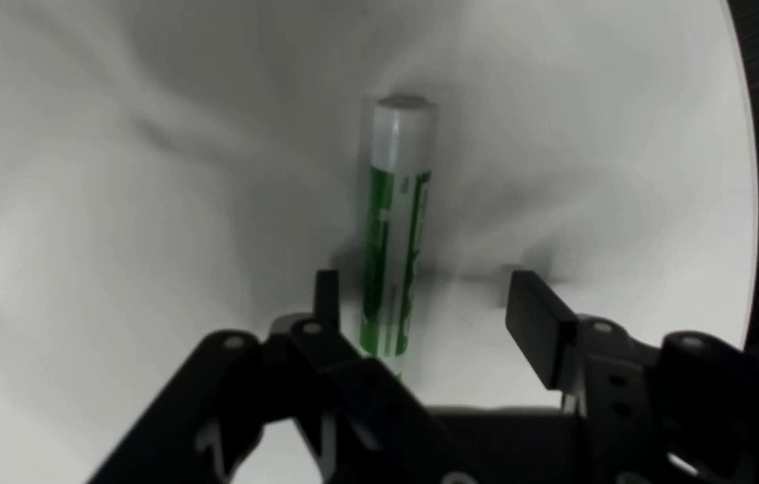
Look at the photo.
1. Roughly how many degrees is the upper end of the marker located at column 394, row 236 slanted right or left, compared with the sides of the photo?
Right by 5 deg.
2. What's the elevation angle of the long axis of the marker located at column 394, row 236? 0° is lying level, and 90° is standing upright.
0 deg.
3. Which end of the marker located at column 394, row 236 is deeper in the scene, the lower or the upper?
The lower end.
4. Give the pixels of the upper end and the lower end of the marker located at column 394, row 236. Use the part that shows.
column 406, row 95 and column 381, row 375
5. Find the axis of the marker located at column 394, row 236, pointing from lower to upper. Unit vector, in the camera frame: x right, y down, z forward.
x=0.07, y=-0.90, z=-0.44
